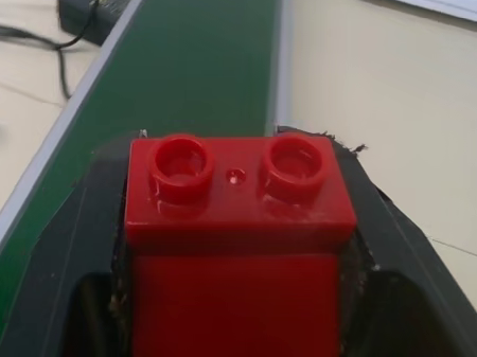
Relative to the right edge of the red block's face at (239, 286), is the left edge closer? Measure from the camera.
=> Yep.
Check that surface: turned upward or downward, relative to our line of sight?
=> Downward.
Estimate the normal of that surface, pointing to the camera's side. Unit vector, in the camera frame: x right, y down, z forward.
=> [0.14, 0.31, -0.94]
